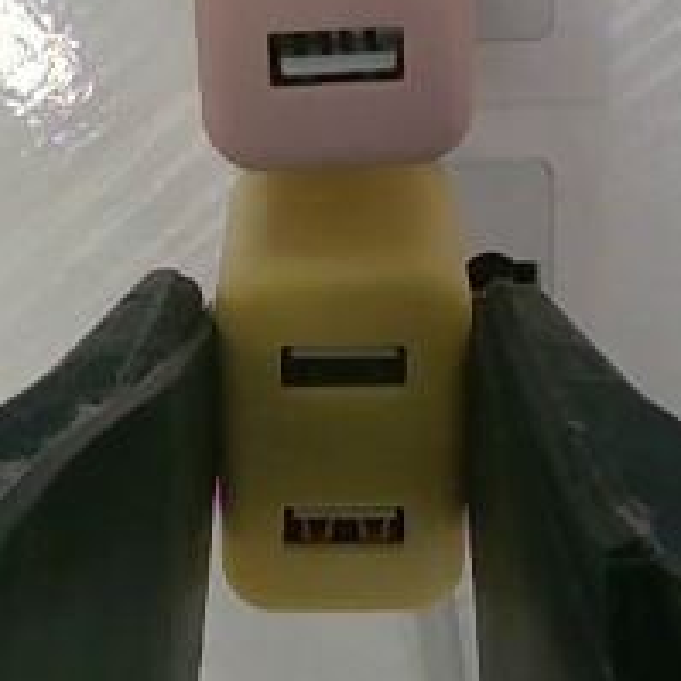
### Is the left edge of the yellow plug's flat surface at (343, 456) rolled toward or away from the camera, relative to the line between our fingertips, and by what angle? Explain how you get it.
Normal (right, down, forward): (0.01, 0.41, -0.91)
Line between the fingertips: (1.00, 0.01, -0.02)
Result: toward the camera by 2°

